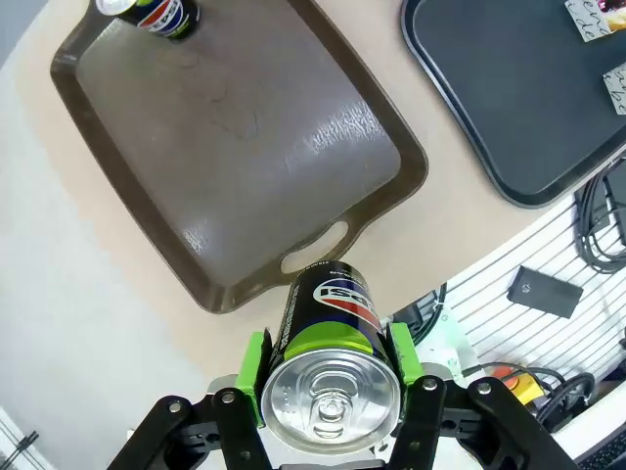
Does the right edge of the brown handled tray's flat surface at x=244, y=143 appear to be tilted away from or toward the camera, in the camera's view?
toward

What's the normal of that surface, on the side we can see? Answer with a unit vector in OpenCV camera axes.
(-0.10, 0.28, -0.95)

